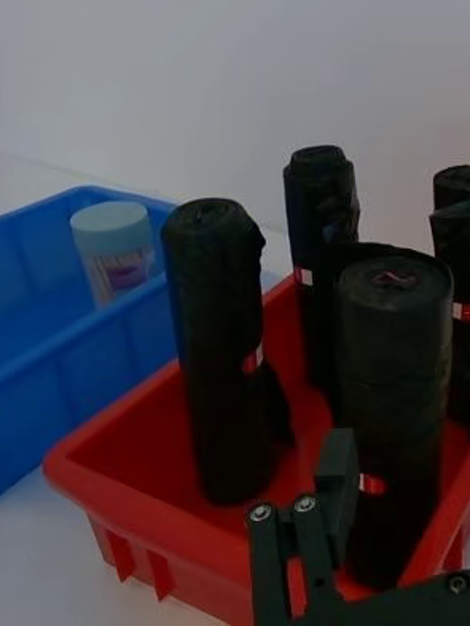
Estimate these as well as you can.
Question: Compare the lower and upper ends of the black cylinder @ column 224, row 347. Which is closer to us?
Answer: Upper

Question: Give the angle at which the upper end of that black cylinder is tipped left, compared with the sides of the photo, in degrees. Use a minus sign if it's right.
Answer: 7

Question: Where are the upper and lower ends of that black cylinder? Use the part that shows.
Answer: column 205, row 199 and column 245, row 502

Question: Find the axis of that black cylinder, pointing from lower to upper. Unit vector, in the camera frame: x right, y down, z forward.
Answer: (-0.10, -0.82, -0.56)

